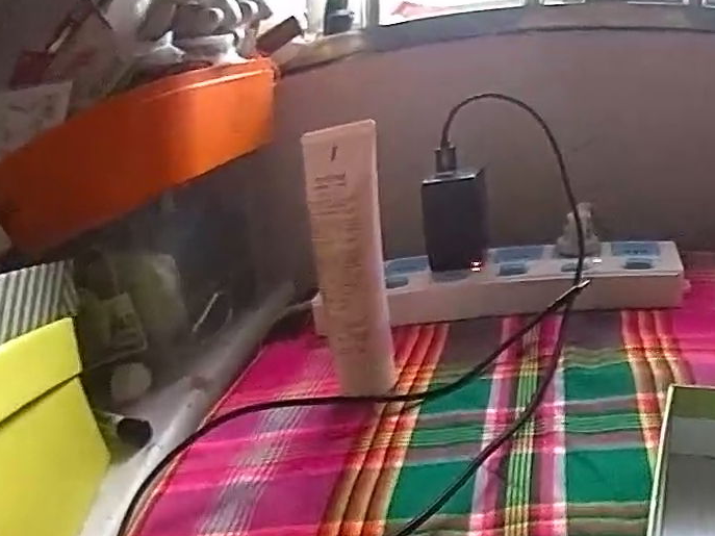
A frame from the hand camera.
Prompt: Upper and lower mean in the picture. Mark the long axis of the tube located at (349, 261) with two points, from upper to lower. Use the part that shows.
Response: (338, 125) and (370, 396)

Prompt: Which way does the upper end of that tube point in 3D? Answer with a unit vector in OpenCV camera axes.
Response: (-0.18, -0.97, -0.17)

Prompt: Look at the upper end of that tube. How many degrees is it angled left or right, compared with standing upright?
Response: Right by 2°.

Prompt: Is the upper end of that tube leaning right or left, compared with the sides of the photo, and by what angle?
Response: Left by 7°.

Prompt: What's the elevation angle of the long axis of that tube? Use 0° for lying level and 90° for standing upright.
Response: 84°.

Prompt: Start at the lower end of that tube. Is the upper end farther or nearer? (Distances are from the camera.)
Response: Nearer.

